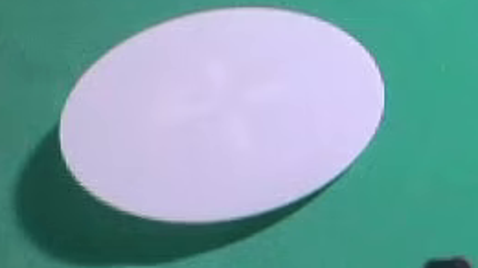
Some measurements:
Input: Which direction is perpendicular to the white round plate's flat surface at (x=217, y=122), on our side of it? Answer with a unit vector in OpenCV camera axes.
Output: [-0.17, -0.72, -0.67]
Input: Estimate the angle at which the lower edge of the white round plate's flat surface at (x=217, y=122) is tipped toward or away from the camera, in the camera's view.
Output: 48 degrees toward
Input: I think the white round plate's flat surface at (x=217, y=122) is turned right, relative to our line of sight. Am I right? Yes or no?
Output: No
